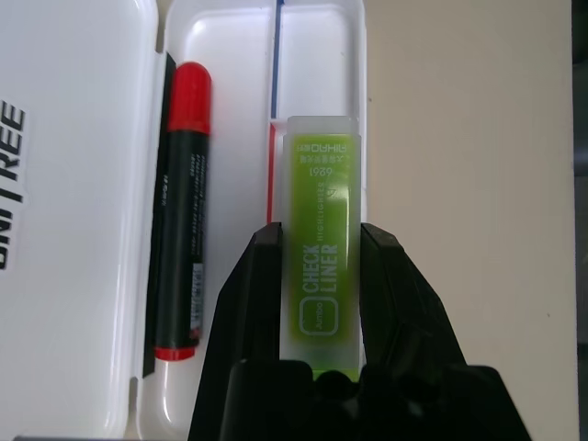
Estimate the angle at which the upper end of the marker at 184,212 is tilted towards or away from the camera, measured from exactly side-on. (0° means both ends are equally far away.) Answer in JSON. {"direction": "away", "degrees": 9}
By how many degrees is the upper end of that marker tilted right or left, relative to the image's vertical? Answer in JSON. {"direction": "right", "degrees": 4}
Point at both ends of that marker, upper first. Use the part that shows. 194,62 and 175,360
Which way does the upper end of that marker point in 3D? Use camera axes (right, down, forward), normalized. [0.03, -0.99, 0.12]
